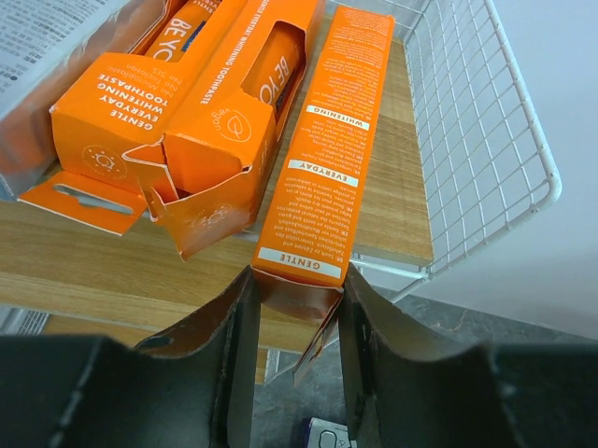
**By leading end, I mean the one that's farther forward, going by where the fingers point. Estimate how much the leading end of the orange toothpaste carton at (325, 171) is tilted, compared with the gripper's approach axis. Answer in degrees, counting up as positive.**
11

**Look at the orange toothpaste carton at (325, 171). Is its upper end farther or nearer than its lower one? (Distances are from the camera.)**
farther

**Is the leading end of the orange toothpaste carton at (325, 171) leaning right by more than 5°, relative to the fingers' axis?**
yes

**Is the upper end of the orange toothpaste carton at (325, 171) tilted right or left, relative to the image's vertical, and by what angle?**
right by 15°

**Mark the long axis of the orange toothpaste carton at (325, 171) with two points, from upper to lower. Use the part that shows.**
(368, 10) and (287, 313)

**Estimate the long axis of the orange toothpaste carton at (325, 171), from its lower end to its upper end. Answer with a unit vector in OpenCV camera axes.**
x=0.24, y=-0.85, z=0.47

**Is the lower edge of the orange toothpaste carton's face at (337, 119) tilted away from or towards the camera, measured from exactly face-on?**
towards the camera

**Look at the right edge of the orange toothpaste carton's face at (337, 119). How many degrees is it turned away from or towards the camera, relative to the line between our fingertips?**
away from the camera by 8°

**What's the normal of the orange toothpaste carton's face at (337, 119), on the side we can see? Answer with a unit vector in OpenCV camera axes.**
x=0.12, y=-0.47, z=-0.87

